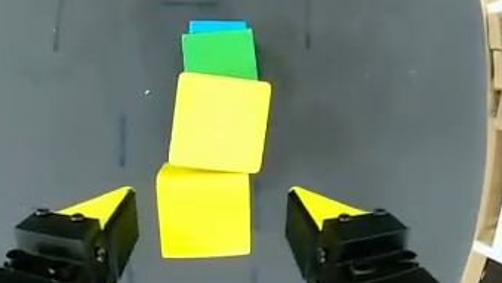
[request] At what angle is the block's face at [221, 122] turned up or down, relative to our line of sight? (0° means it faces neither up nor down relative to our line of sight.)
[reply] down by 4 degrees
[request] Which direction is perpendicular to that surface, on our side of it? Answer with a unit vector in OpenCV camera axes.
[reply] [0.15, 0.13, -0.98]
